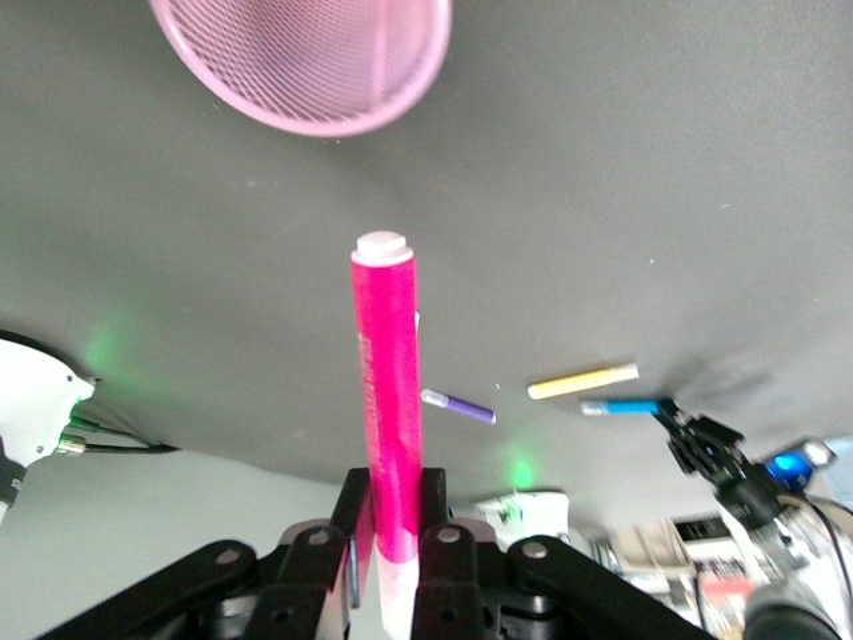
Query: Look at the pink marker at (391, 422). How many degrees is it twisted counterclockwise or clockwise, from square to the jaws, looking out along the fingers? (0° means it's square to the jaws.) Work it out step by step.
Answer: Ends: lower (402, 639); upper (382, 231)
Axis, upper to lower (right, down, forward): (0.02, 0.93, 0.36)
Fingers: (0.01, -0.08, 1.00)
Result: 0 degrees
